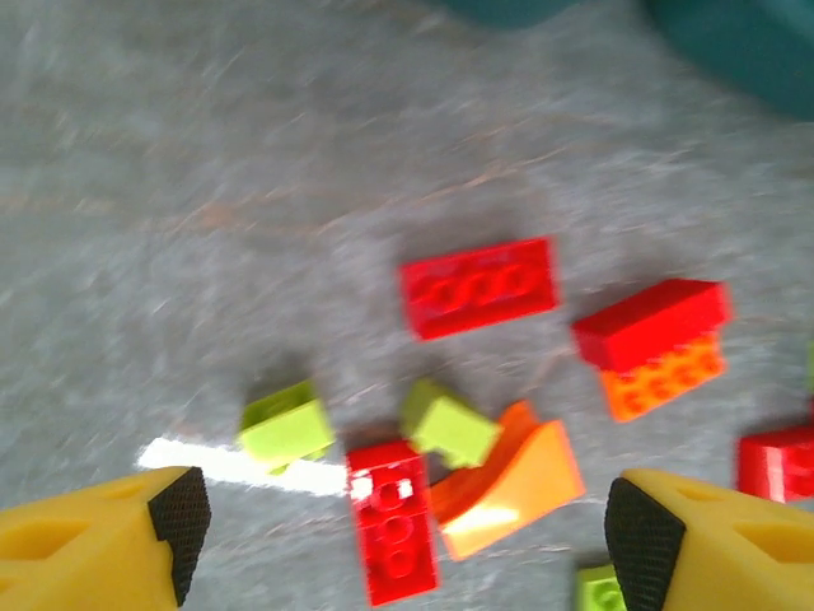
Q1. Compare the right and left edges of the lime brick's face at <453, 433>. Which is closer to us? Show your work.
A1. Normal (right, down, forward): [0.23, 0.13, -0.97]
Result: The left edge.

